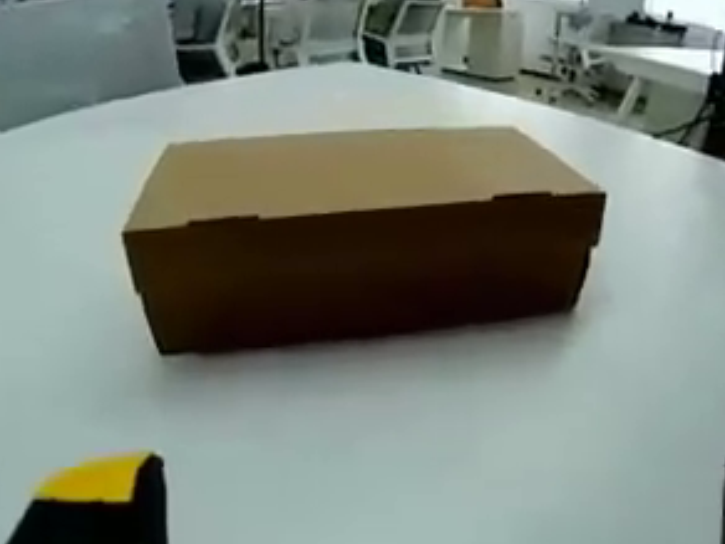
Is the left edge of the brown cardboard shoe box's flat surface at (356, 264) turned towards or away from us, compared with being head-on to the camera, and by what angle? Towards by 10 degrees
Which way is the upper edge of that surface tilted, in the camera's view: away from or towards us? Towards
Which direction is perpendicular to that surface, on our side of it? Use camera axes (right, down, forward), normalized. (0.16, 0.54, -0.83)
